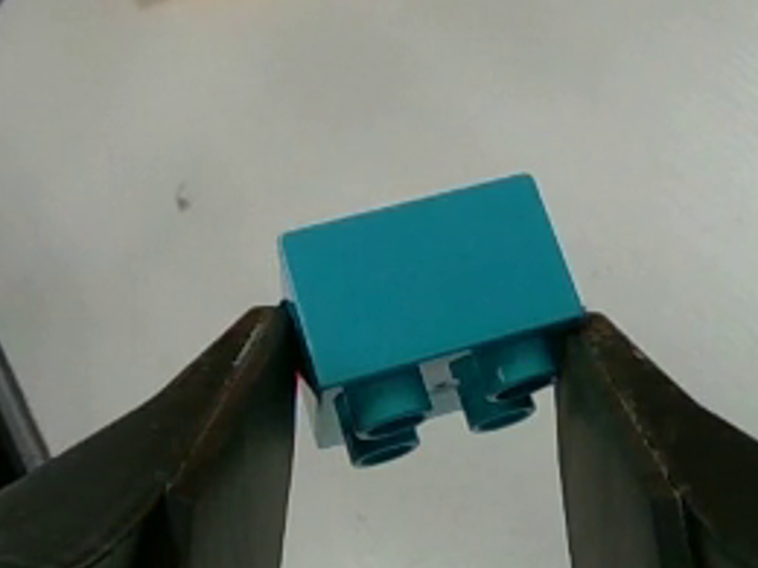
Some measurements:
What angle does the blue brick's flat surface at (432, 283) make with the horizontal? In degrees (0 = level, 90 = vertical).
34°
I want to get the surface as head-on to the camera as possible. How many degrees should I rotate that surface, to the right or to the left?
turn it 3° left
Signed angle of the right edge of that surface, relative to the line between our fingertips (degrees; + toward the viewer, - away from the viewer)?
-3
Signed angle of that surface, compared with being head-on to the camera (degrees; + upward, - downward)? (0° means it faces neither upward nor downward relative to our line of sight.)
22
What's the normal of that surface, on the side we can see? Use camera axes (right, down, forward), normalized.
[0.00, -0.37, -0.93]
